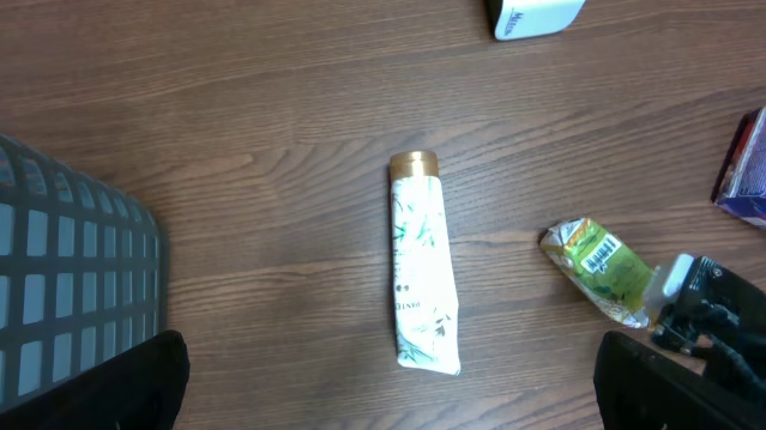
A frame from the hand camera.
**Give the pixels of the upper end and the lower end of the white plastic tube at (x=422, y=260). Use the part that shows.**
(x=414, y=152) and (x=431, y=375)

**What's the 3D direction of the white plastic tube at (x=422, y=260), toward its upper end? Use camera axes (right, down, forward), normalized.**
x=-0.06, y=-0.99, z=0.15

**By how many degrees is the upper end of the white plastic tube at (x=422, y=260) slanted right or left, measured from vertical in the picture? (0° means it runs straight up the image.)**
Left by 4°.

